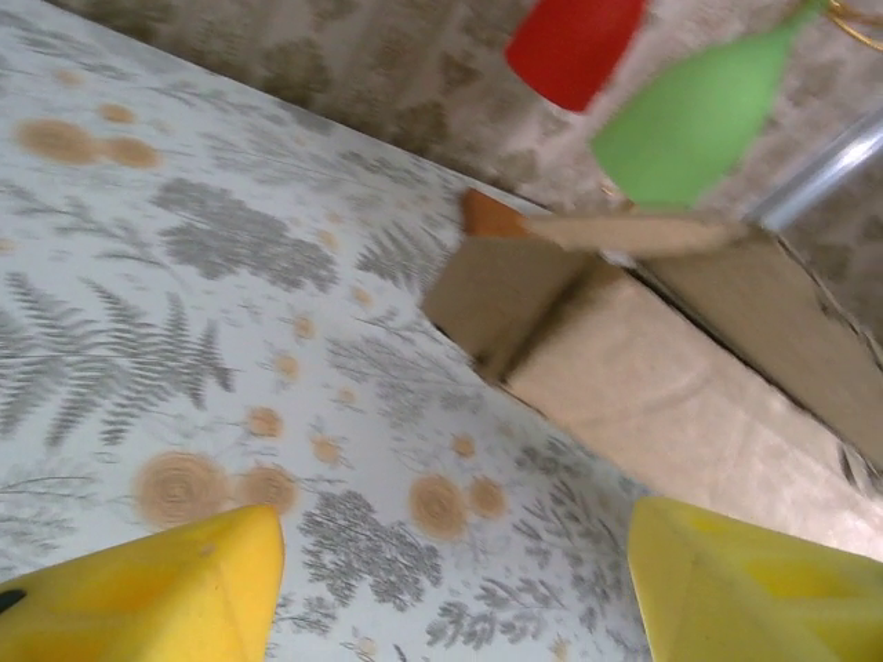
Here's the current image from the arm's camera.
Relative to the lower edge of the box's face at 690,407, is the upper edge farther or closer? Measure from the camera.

closer

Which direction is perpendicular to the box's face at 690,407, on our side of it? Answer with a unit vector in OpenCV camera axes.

(0.05, 0.39, -0.92)

